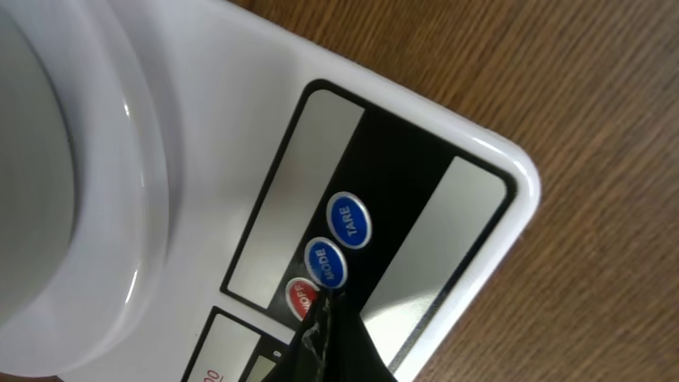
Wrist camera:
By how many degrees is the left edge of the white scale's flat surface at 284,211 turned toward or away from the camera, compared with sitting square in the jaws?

Away from the camera by 12°

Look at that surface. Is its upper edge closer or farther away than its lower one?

Closer

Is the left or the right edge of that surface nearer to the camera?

The right edge

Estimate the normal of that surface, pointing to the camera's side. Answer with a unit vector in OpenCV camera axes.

(-0.21, 0.22, -0.95)

